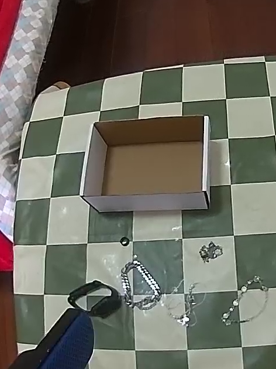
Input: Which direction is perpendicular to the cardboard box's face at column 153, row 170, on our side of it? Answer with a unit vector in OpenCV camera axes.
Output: x=-0.25, y=-0.38, z=-0.89
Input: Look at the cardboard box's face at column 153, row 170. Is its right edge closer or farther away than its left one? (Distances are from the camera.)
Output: Closer.
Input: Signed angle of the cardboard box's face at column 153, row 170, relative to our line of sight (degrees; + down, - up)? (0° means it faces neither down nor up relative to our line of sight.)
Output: -25
